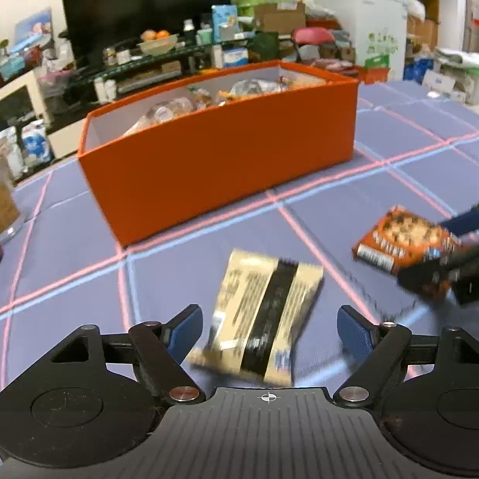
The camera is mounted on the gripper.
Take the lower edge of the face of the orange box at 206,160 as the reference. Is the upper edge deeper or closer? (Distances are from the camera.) Closer.
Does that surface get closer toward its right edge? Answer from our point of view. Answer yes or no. No.
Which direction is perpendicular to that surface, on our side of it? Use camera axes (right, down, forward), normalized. [0.42, 0.59, -0.69]
